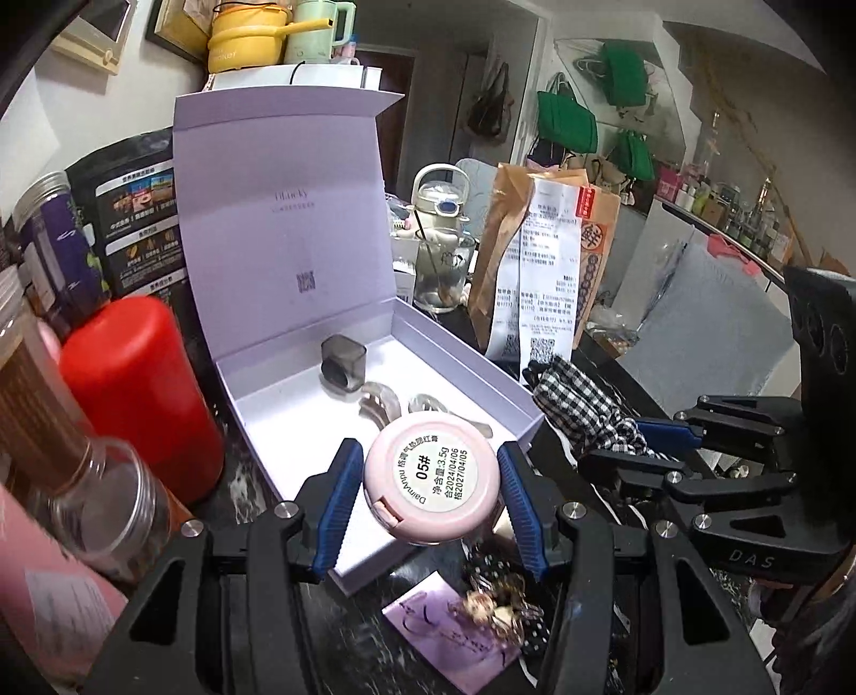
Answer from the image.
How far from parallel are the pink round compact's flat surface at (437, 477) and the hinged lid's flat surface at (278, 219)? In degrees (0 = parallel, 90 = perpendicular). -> 57 deg
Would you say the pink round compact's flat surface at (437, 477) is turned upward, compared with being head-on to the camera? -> yes
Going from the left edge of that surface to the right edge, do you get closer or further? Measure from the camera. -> further
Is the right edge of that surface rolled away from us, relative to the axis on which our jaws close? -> yes
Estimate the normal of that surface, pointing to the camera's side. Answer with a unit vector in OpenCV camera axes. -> x=0.18, y=-0.61, z=-0.77
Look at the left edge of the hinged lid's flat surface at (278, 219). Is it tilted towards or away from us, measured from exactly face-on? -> towards
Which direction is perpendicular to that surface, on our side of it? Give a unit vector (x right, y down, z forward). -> x=0.68, y=0.21, z=-0.71
